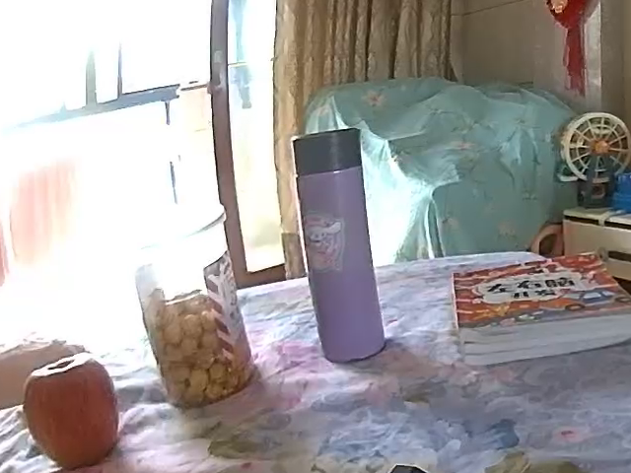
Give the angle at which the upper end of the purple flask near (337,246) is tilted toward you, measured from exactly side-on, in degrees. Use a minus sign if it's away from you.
8
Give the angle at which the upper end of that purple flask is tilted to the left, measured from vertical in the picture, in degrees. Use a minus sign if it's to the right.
8
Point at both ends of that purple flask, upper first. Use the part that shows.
(326,130) and (357,362)
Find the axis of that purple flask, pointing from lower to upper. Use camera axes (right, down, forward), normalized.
[-0.15, -0.98, -0.11]
